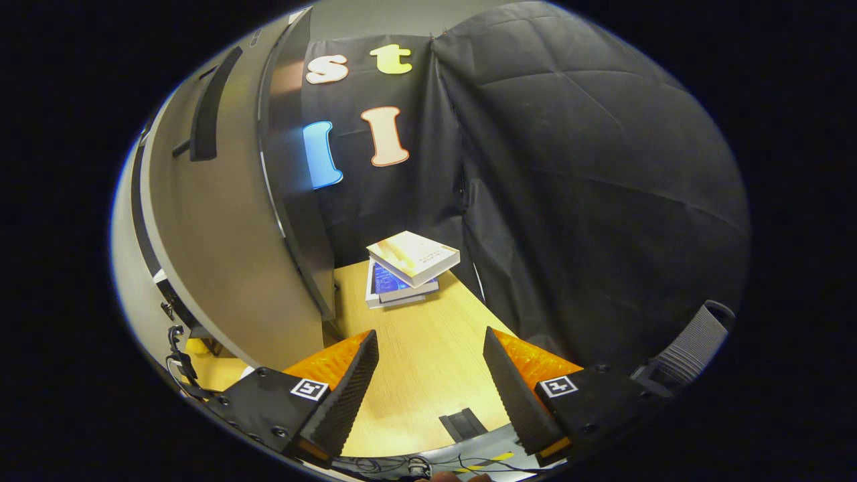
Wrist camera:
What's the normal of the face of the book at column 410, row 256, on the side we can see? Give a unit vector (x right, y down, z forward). (-0.19, -0.86, -0.47)
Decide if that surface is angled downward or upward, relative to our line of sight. Up
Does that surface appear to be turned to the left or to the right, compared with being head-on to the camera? Left
